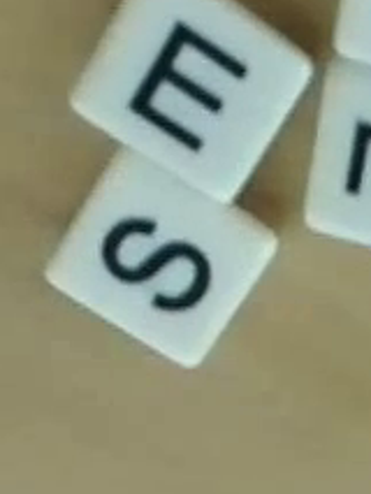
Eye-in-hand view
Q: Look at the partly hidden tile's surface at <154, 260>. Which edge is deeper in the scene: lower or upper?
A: The lower edge.
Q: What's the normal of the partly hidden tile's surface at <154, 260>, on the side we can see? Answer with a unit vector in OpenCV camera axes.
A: x=-0.22, y=0.34, z=-0.92
